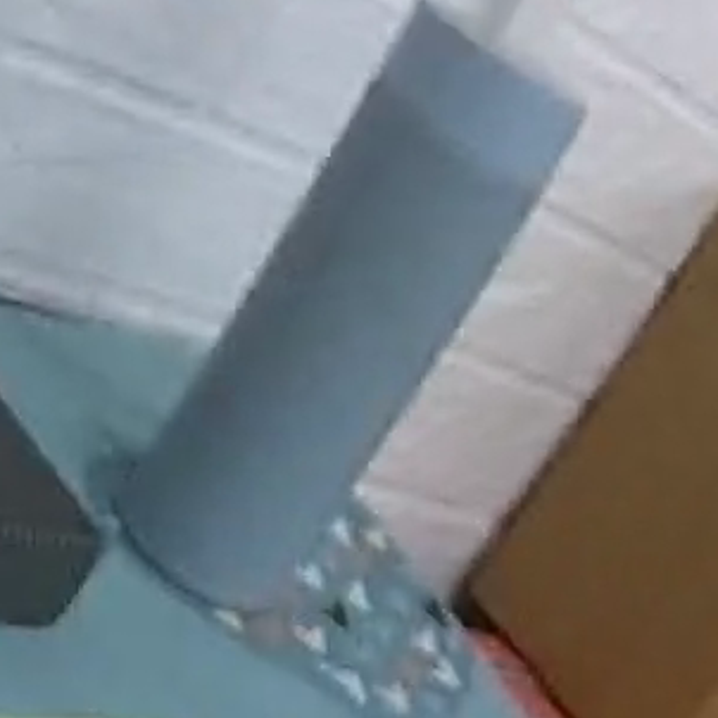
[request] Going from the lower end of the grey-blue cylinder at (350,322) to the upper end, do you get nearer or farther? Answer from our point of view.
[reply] Nearer
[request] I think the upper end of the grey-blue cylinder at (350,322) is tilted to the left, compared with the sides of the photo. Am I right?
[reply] No
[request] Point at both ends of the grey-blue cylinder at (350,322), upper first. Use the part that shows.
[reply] (504,52) and (182,586)
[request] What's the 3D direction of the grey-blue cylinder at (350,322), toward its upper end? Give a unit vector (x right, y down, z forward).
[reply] (0.53, -0.81, -0.26)
